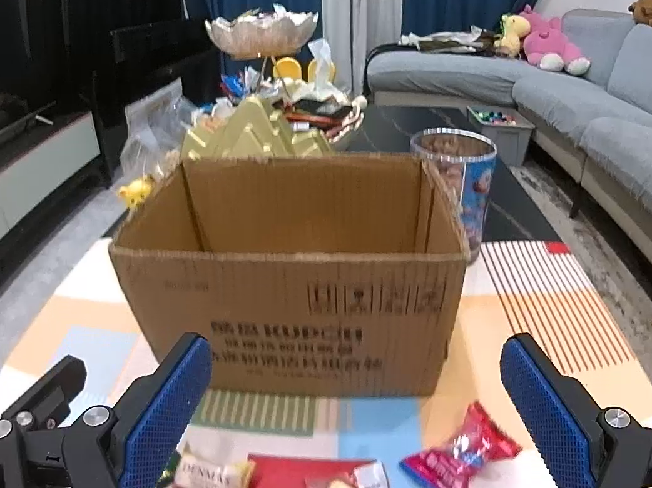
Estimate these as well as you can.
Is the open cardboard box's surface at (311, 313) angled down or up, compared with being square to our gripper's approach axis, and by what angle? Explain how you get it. Normal (right, down, forward): x=-0.07, y=0.59, z=-0.80
Fingers: x=0.07, y=-0.30, z=0.95
Result: Down by 19°.
